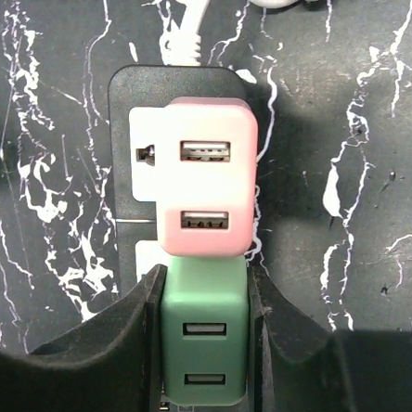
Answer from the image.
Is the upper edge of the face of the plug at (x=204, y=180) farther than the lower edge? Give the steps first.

Normal (right, down, forward): (-0.03, 0.29, -0.96)
Result: No

